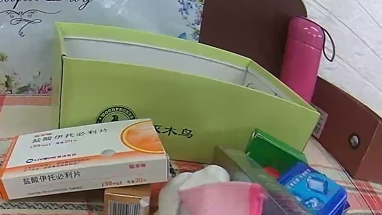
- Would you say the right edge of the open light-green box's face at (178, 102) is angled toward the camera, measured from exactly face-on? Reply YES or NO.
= NO
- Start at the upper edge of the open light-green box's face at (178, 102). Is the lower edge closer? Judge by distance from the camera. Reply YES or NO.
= NO
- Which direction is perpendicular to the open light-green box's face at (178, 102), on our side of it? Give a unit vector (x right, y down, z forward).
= [0.36, 0.46, -0.81]
